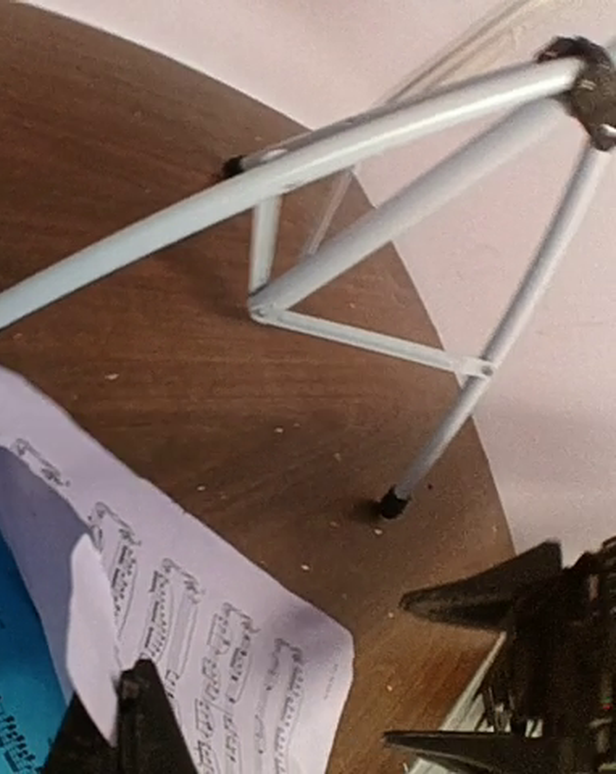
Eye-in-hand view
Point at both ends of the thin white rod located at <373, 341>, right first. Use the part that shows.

<488, 373> and <256, 312>

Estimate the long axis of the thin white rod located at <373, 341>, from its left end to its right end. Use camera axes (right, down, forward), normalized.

[0.97, 0.25, -0.04]

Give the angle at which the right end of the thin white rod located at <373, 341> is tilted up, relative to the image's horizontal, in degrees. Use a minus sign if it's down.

-15

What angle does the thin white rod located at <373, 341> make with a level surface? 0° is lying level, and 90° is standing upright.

42°

